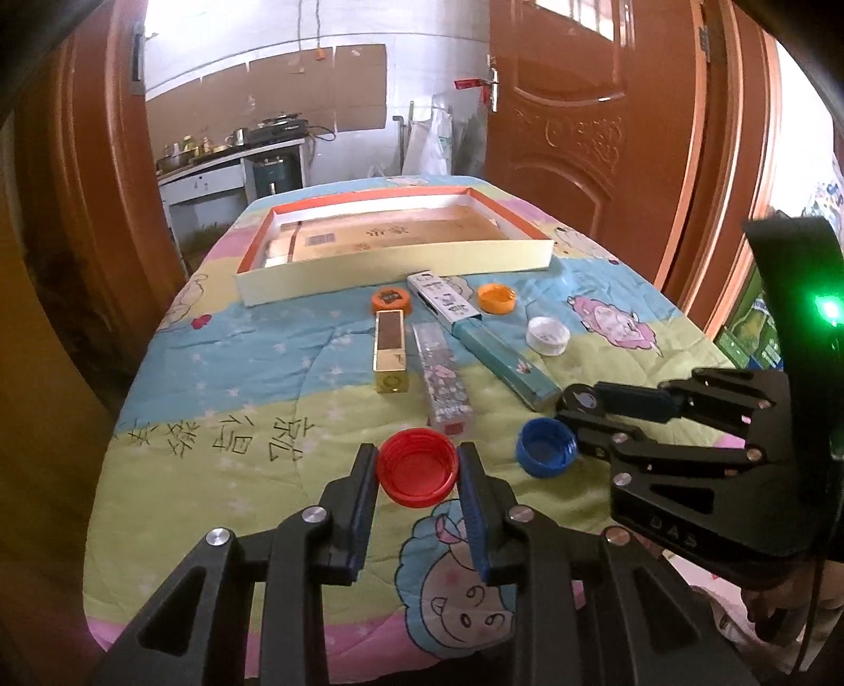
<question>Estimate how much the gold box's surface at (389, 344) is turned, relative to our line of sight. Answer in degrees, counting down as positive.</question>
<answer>-49</answer>
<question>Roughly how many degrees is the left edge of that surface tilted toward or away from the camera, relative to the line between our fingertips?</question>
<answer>away by 1°</answer>
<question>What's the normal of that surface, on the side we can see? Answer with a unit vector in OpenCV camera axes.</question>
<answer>[0.01, -0.76, -0.65]</answer>
